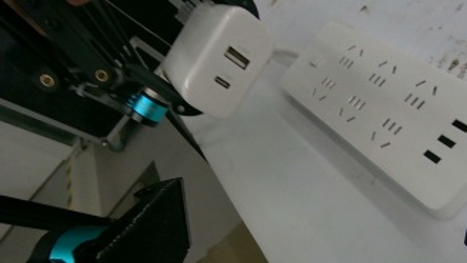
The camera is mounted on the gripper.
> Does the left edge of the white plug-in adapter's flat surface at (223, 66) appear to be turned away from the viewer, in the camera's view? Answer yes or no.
no
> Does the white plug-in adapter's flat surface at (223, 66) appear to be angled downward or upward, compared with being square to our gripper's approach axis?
downward
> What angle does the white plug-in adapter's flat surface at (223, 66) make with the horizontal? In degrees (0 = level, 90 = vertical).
75°
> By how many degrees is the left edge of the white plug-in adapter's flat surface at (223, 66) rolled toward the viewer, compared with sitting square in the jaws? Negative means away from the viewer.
23
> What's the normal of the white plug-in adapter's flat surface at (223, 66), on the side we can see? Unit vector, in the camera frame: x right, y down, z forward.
[0.23, 0.31, -0.92]
